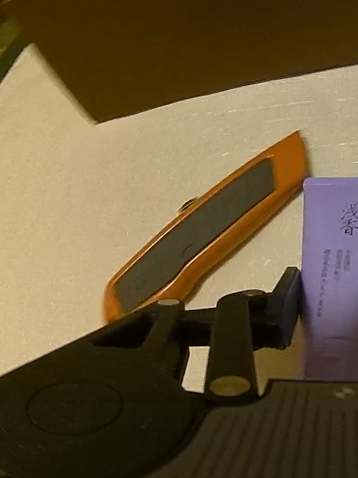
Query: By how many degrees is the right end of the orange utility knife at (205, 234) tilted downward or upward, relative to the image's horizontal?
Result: 39 degrees up.
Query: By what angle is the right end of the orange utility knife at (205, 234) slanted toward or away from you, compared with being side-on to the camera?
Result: 1 degree toward.
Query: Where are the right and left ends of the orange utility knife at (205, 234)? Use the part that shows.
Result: (312, 148) and (103, 321)
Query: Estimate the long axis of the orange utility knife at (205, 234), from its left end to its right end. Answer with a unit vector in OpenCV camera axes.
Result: (0.78, -0.63, -0.08)
